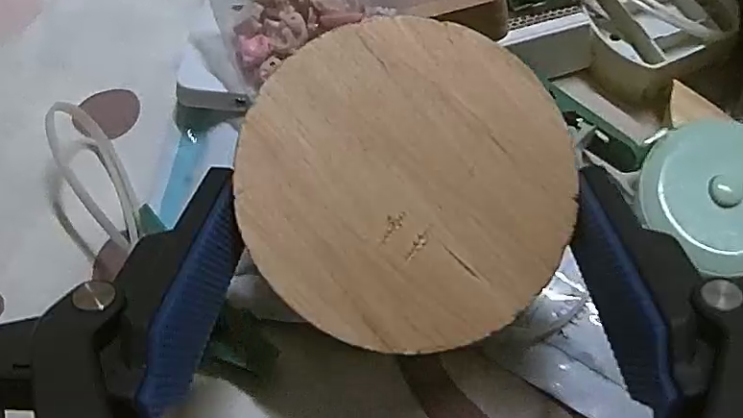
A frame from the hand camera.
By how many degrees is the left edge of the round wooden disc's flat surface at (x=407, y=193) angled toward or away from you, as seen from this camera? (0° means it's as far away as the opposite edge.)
3 deg toward me.
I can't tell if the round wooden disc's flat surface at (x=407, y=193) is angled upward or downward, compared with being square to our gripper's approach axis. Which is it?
Upward.
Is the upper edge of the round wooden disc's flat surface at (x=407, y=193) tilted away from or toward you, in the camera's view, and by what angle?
8 deg away from me.
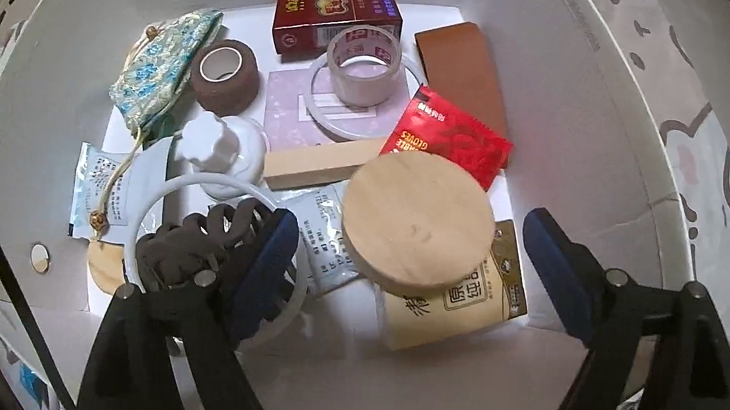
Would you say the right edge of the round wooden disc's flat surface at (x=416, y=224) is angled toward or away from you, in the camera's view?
Away from me.
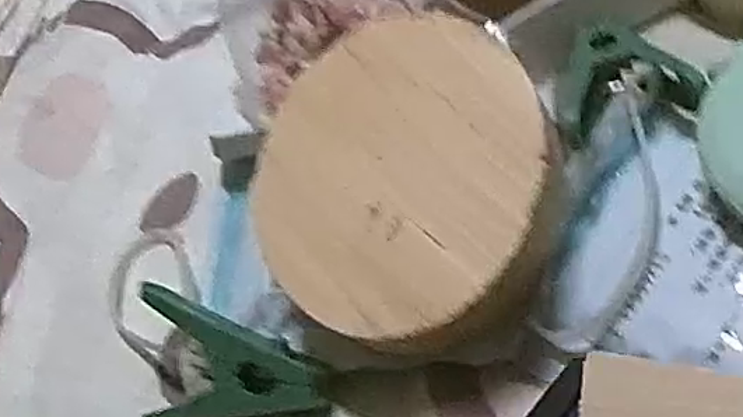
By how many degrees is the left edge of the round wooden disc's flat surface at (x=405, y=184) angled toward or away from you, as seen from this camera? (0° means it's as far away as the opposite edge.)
25 deg away from me.
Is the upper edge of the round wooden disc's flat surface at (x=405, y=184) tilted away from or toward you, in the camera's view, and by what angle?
23 deg away from me.
